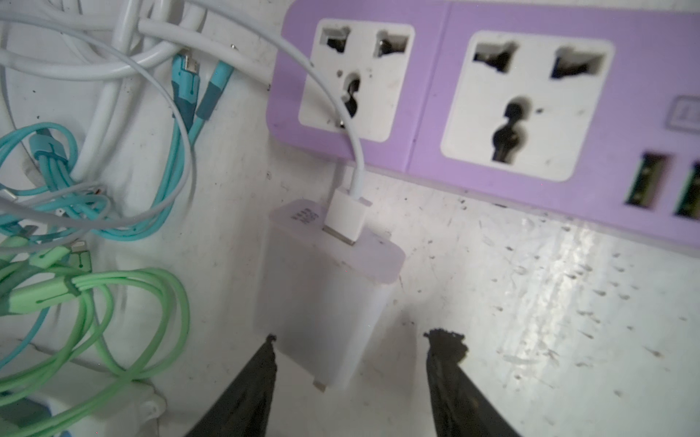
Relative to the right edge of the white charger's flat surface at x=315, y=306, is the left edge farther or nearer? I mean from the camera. Farther.
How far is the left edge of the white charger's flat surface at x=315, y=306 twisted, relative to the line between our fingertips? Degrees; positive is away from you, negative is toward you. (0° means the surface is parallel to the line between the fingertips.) 22
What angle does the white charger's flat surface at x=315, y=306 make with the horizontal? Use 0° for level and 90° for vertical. 11°.
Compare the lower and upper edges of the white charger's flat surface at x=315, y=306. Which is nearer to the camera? Upper.
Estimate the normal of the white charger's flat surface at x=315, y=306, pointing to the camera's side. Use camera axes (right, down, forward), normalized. x=-0.37, y=0.25, z=-0.90
